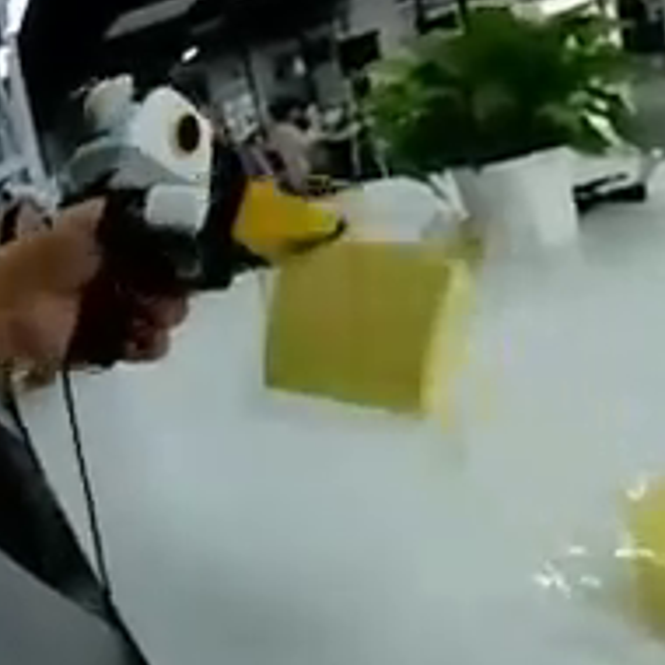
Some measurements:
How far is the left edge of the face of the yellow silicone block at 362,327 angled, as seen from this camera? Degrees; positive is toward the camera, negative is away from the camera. -25
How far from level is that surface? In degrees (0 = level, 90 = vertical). 60°.
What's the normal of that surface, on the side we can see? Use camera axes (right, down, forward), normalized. [-0.46, -0.10, -0.88]
